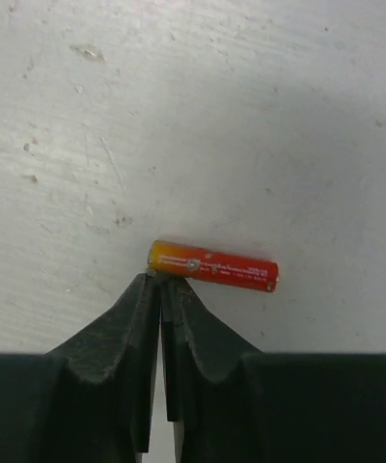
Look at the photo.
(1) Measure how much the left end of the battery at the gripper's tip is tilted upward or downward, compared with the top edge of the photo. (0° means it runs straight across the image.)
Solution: upward by 12 degrees
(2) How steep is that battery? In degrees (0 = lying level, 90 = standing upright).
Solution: 2 degrees
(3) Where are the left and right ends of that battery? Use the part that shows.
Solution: (149, 253) and (277, 279)
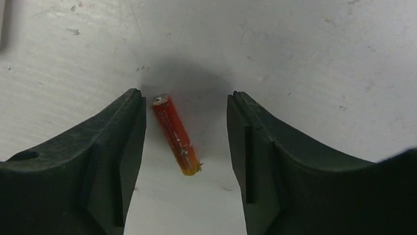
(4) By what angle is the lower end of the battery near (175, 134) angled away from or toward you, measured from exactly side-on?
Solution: away from me by 28 degrees
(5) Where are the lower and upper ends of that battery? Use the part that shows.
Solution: (194, 174) and (157, 96)
